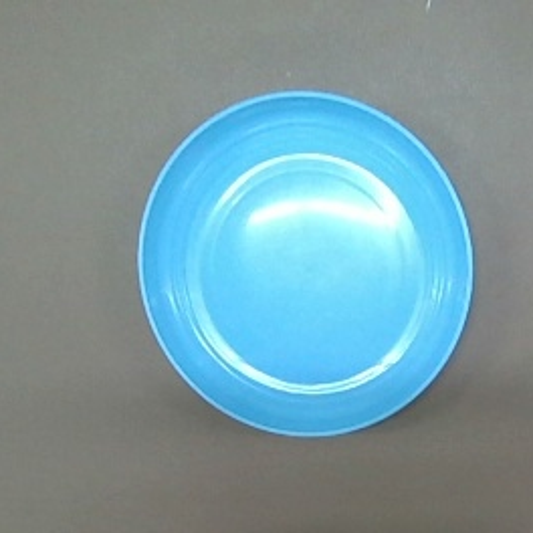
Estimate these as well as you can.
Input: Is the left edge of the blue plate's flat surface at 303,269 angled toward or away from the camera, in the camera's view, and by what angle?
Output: 5 degrees away
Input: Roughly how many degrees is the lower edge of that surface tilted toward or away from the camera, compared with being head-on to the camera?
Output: 2 degrees away
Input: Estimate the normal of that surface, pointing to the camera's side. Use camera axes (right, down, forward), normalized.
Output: (-0.13, 0.03, -0.99)
